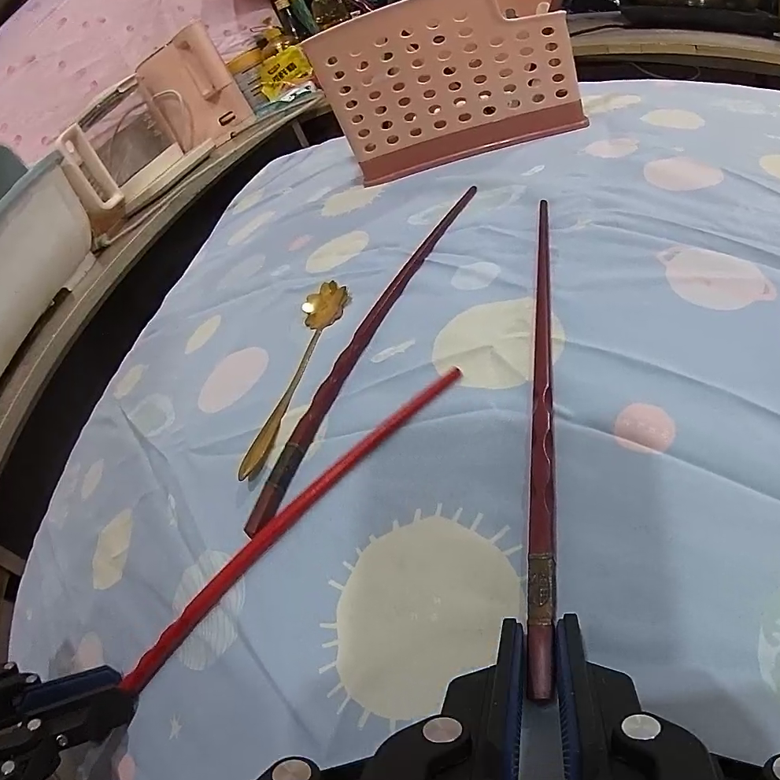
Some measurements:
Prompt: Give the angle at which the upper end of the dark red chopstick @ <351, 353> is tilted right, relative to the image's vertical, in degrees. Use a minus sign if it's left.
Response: 33

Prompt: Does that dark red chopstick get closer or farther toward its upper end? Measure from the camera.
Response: Farther

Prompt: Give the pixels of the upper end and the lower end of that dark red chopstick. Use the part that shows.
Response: <475, 186> and <252, 537>

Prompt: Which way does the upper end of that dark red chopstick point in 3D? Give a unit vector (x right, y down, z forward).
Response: [0.42, -0.77, 0.49]

